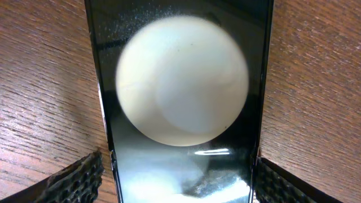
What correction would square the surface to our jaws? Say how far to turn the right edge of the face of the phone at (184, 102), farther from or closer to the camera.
Turn it 1 deg closer to the camera
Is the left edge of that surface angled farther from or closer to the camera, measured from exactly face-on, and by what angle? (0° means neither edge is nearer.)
2 deg closer
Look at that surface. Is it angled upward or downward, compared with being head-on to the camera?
Down
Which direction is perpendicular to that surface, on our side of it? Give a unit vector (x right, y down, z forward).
(0.01, 0.29, -0.96)
